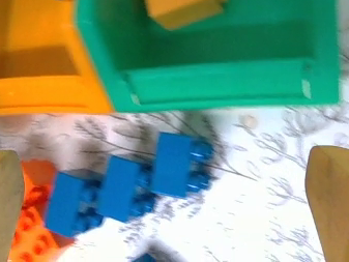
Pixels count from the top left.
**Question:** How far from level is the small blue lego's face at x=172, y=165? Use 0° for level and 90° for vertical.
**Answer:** 1 deg

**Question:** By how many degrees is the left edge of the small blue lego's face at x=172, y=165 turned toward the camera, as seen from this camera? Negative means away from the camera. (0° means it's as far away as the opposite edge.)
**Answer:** -19

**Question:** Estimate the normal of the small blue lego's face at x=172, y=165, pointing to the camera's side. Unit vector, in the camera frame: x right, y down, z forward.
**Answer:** [-0.31, -0.02, -0.95]

